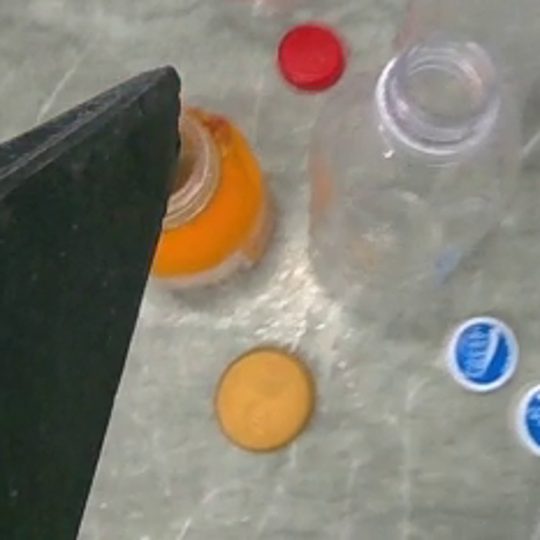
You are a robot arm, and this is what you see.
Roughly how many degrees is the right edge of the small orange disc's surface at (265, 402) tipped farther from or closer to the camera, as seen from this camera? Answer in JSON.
{"direction": "closer", "degrees": 4}
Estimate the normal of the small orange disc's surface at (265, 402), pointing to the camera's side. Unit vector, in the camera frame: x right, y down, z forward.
x=-0.08, y=-0.10, z=-0.99
